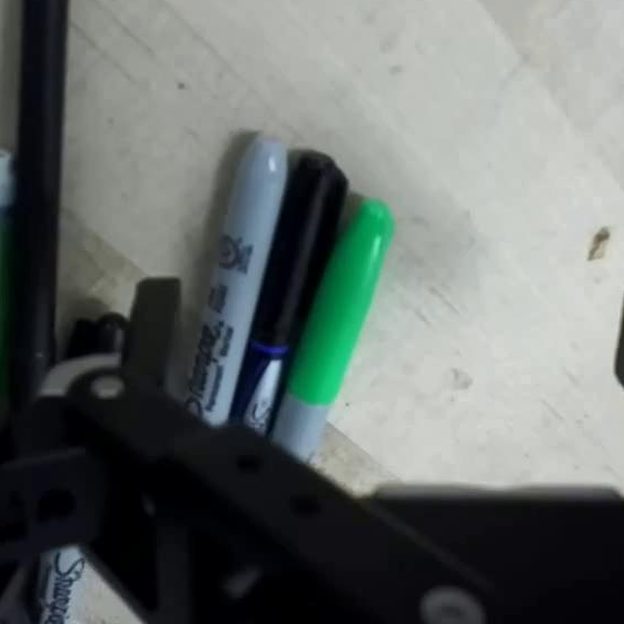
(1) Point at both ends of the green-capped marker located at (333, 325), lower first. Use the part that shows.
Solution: (287, 454) and (379, 200)
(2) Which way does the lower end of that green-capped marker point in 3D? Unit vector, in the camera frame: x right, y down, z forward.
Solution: (-0.29, 0.84, 0.45)
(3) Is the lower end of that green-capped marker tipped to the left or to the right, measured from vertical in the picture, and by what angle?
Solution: 20 deg left.
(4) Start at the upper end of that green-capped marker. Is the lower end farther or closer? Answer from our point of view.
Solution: Farther.
